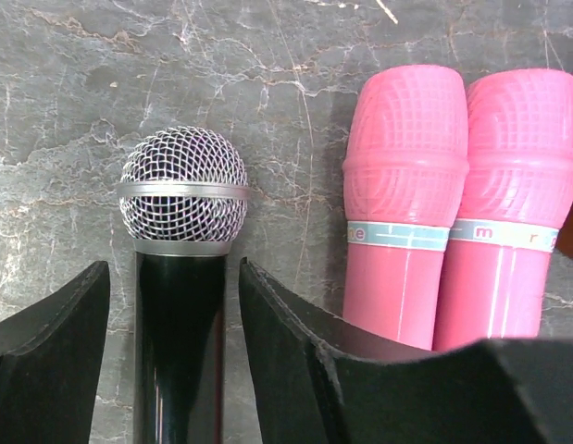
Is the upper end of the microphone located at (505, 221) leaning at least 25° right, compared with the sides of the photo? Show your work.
Ends: upper (543, 68); lower (471, 361)
Result: No
